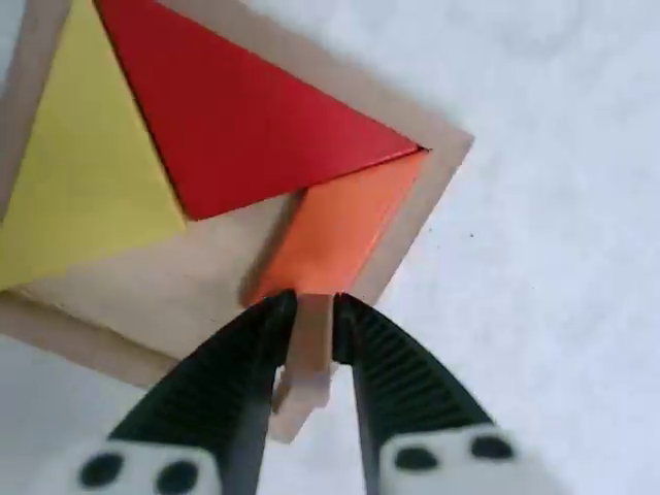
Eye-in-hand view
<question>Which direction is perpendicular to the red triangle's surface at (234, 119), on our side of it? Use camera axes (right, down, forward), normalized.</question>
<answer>[0.00, 0.34, -0.94]</answer>
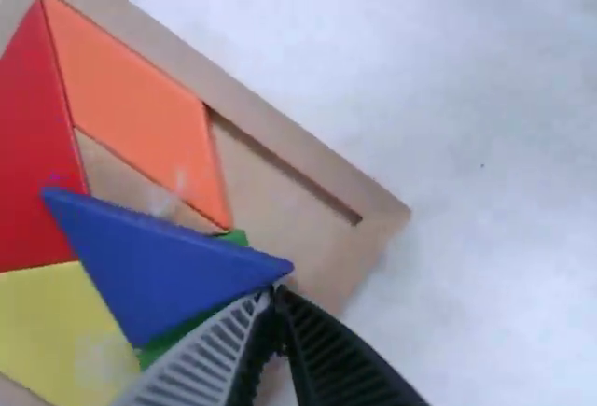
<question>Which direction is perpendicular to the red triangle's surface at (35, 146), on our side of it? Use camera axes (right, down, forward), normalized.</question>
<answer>[-0.01, 0.14, -0.99]</answer>
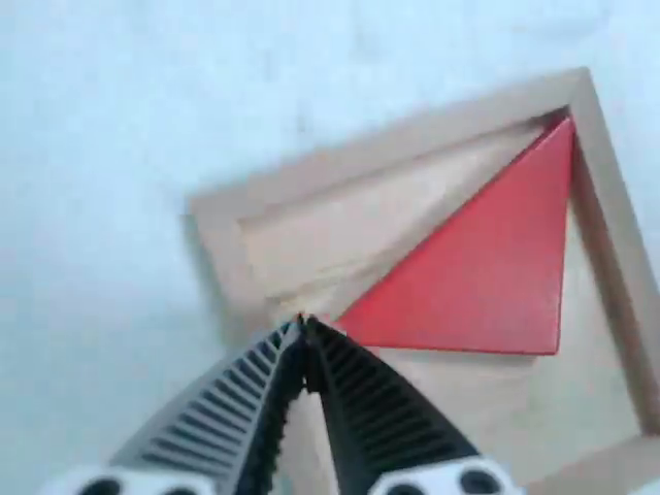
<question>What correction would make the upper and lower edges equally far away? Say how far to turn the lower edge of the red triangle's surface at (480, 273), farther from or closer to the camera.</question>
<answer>turn it closer to the camera by 7 deg</answer>
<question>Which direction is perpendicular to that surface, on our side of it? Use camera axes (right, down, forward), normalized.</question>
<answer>[0.16, 0.06, -0.99]</answer>
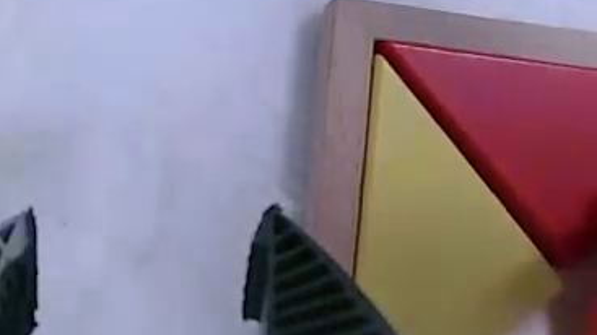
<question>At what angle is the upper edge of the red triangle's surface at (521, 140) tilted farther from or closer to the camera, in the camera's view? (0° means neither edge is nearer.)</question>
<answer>farther from the camera by 5 deg</answer>
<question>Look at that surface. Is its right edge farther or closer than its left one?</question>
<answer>farther</answer>
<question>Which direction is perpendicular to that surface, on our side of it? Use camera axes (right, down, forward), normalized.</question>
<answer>[0.37, -0.03, -0.93]</answer>
